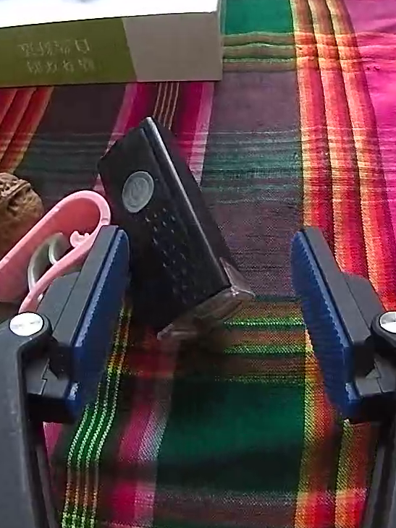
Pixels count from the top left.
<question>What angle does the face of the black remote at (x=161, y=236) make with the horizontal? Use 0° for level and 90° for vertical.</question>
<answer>30°</answer>
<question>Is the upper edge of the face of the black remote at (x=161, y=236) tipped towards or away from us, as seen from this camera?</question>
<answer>away</answer>
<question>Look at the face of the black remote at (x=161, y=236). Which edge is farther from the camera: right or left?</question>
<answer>left</answer>
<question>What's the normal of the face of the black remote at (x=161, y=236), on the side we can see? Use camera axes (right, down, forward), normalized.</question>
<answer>(-0.54, -0.15, -0.83)</answer>
